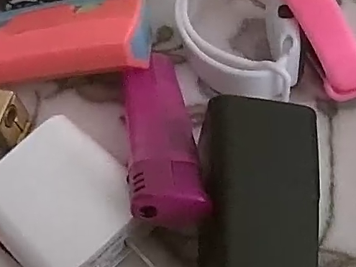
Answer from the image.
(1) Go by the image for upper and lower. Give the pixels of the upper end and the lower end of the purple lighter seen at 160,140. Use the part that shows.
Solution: 144,54 and 173,227
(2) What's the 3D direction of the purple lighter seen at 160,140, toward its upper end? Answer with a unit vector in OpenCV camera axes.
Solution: x=-0.12, y=-0.59, z=0.80
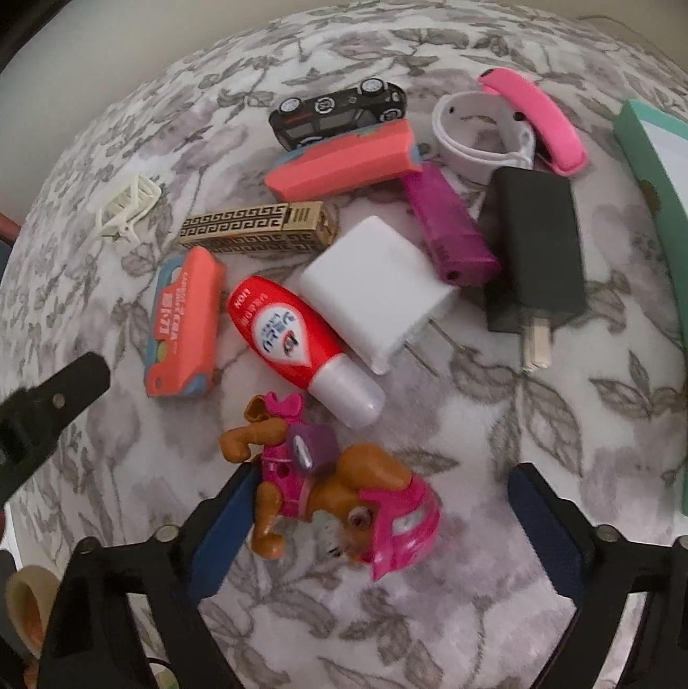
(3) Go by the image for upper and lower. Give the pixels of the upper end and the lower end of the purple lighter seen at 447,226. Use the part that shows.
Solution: 413,167 and 477,288
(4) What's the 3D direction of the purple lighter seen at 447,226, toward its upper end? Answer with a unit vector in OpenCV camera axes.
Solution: x=-0.09, y=-0.81, z=0.59
